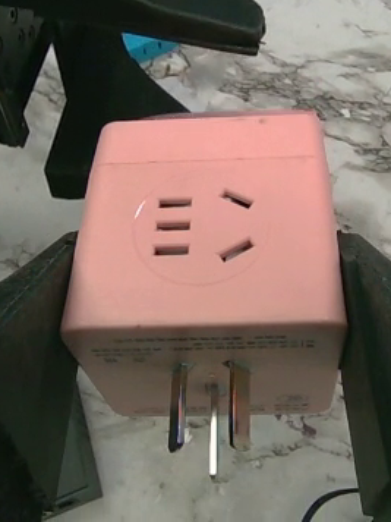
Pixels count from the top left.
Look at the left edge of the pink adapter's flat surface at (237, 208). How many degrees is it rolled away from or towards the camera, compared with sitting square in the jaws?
away from the camera by 1 degree
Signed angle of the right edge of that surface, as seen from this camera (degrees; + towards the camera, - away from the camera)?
3
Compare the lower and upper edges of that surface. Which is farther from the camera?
the upper edge
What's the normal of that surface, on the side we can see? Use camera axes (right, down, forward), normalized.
x=-0.11, y=-0.52, z=-0.85
